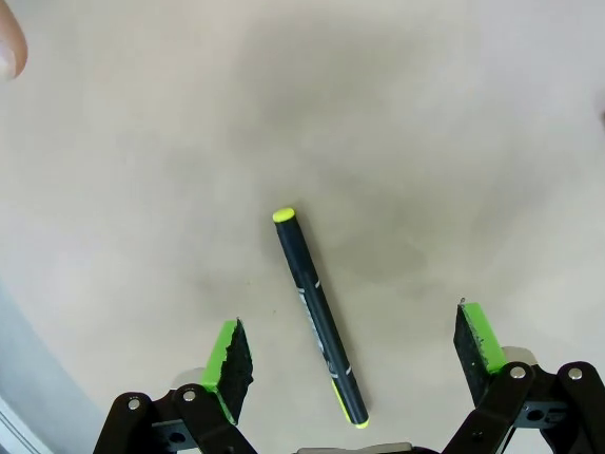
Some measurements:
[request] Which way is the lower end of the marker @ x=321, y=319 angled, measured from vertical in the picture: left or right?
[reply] right
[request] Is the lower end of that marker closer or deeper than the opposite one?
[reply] deeper
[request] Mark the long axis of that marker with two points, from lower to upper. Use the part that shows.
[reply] x=362, y=428 and x=282, y=208
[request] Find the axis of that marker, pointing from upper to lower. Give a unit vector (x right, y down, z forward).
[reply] [0.30, 0.90, 0.32]
